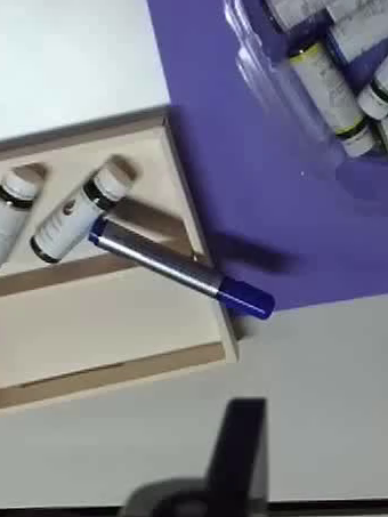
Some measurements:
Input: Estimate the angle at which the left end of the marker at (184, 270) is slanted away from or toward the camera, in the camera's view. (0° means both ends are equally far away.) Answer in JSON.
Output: {"direction": "toward", "degrees": 3}
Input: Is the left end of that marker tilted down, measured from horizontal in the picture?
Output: No
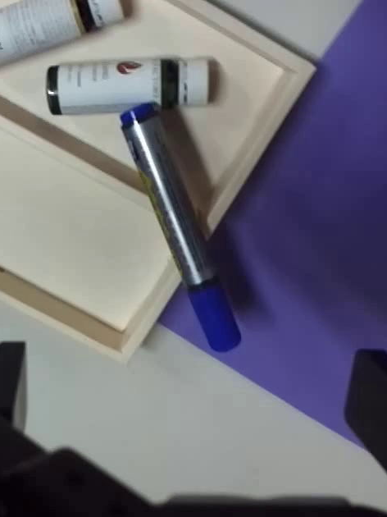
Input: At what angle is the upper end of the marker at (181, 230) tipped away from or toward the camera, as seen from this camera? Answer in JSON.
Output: {"direction": "toward", "degrees": 11}
